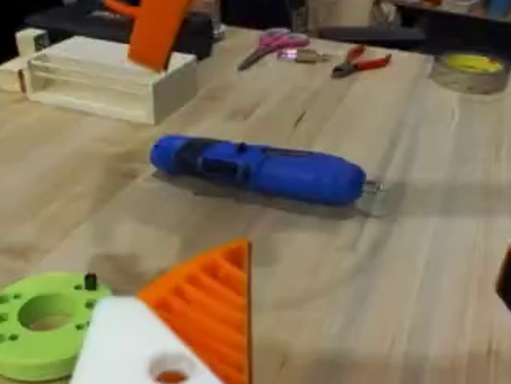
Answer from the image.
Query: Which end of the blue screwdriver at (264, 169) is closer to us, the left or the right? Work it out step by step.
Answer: Ends: right (377, 189); left (151, 149)
Axis, left to right (right, down, forward): x=0.94, y=0.18, z=-0.29
Result: the right end
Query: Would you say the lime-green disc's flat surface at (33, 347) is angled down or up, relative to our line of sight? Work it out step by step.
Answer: Normal (right, down, forward): x=0.05, y=-0.86, z=-0.51
Result: up
